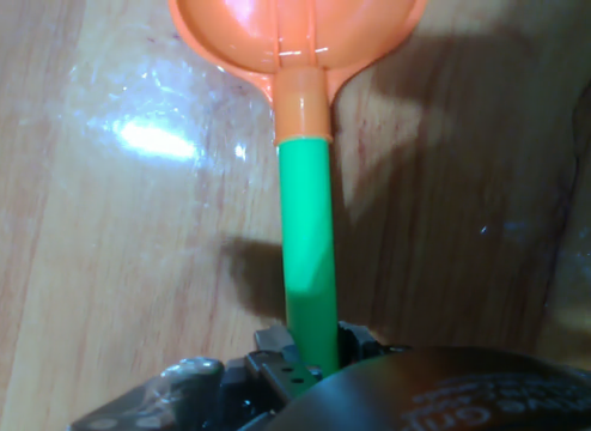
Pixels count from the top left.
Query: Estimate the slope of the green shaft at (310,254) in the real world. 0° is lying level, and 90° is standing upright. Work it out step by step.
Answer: Ends: lower (316,375); upper (303,138)
Axis, upper to lower (right, down, forward): [0.05, 0.99, -0.16]
Up: [0.06, 0.20, -0.98]
Result: 21°
